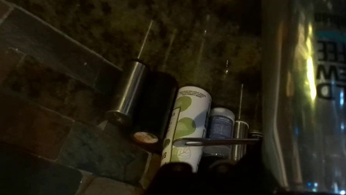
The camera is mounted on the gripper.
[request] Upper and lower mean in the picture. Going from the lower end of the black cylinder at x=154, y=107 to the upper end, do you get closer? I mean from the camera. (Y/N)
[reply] N
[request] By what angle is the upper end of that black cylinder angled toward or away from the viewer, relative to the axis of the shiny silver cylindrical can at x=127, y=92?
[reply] Toward the viewer by 3°
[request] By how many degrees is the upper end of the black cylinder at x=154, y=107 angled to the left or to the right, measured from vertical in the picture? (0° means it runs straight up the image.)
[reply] To the right by 10°
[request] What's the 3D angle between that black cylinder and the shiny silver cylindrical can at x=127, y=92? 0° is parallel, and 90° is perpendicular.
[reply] 4°
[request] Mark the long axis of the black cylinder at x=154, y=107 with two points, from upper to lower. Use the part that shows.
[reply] x=161, y=72 and x=148, y=144
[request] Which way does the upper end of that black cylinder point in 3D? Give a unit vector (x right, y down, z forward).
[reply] x=0.12, y=-0.84, z=0.53
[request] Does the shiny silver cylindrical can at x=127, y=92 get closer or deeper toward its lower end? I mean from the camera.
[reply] Closer
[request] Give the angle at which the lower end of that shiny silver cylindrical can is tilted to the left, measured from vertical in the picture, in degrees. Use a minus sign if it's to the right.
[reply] 17
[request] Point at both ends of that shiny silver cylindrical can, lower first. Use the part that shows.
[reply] x=117, y=124 and x=137, y=59
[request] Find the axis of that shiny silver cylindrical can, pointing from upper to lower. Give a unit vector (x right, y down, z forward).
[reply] x=-0.16, y=0.80, z=-0.57
